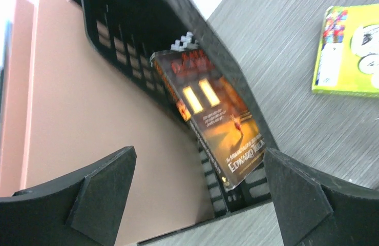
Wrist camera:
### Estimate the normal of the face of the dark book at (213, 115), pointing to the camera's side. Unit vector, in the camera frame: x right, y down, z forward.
(0.50, -0.40, -0.76)

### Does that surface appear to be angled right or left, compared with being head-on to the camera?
Right.

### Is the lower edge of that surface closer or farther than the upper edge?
Closer.

